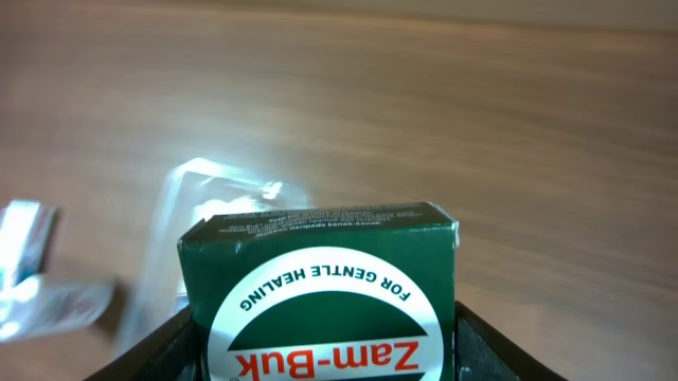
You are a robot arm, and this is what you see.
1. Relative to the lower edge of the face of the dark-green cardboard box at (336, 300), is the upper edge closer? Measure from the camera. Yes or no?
Yes.
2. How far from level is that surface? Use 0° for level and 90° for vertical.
24 degrees.
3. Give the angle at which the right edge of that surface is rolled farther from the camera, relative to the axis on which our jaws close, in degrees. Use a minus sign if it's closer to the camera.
2
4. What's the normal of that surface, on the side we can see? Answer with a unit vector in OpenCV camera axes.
(0.04, 0.14, -0.99)
